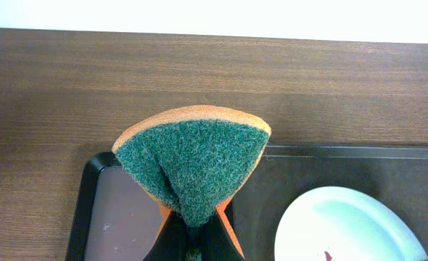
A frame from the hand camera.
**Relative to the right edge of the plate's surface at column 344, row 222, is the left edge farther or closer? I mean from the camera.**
Closer.

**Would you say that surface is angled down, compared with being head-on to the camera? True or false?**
False.

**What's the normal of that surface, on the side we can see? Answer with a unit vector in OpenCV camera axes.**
[0.08, -0.43, -0.90]

